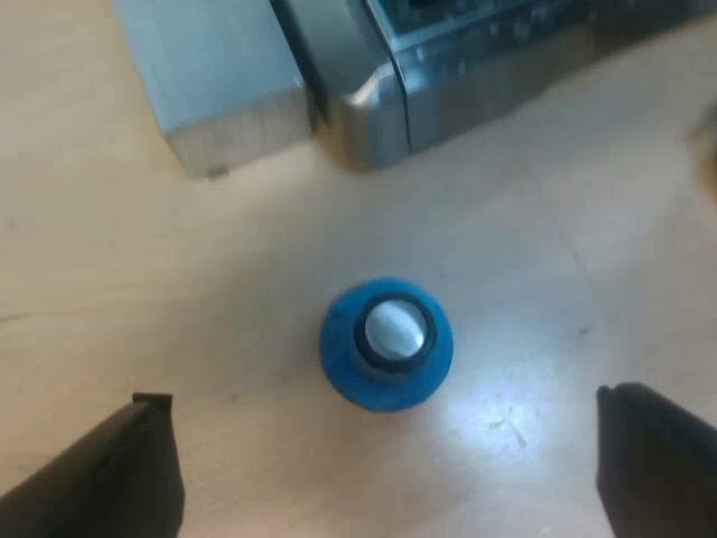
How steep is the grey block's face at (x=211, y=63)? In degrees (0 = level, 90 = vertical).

1 deg

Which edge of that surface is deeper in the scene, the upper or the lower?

Upper

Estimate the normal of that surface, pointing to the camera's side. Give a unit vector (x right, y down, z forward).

[0.01, -0.22, -0.98]

